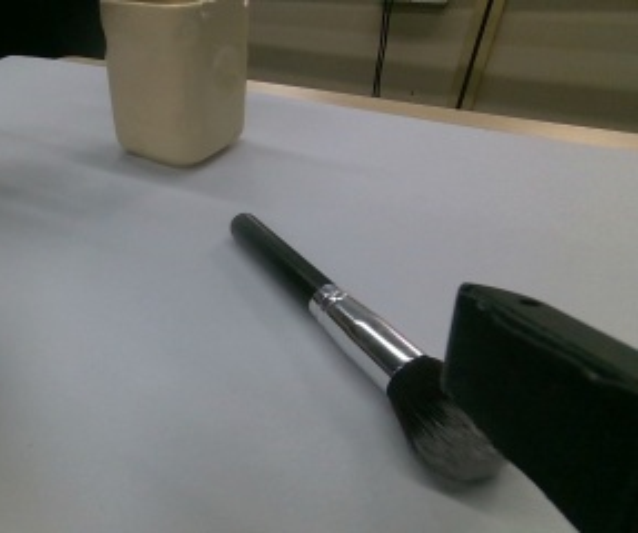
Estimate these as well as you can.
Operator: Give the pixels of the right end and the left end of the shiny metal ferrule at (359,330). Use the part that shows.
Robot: (403,372) and (317,291)
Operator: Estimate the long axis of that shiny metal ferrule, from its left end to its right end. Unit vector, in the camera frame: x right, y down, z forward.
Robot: x=0.57, y=0.51, z=-0.65
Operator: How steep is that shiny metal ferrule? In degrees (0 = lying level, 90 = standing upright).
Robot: 2 degrees
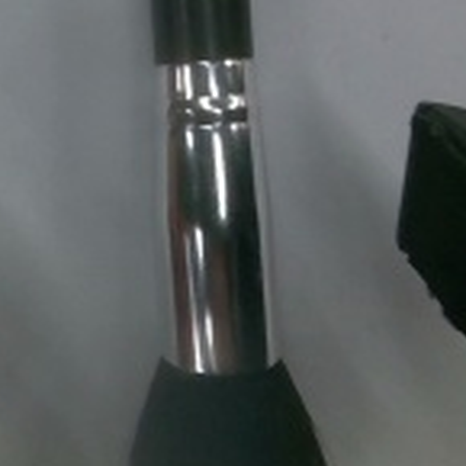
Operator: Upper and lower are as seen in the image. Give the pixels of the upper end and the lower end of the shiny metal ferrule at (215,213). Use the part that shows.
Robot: (205,63) and (227,374)
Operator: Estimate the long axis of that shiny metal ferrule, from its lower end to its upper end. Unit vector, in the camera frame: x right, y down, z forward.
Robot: x=-0.05, y=-0.98, z=-0.20
